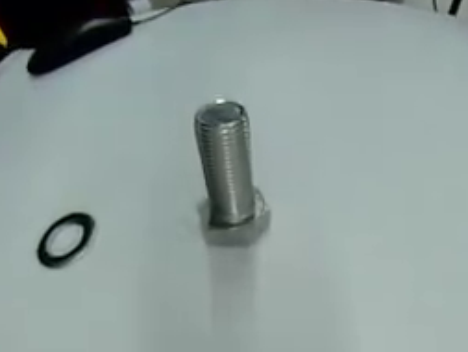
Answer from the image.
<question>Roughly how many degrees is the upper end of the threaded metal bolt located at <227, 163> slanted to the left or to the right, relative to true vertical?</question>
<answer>left by 1 degree</answer>
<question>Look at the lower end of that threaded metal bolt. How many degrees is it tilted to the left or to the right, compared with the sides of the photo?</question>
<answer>right by 9 degrees</answer>
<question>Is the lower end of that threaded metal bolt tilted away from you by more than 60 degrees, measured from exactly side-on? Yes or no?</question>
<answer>no</answer>
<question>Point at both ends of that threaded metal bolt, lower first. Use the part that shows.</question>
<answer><237, 226> and <217, 100></answer>
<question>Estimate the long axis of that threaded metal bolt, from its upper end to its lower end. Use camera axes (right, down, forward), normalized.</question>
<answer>x=0.11, y=0.75, z=0.65</answer>
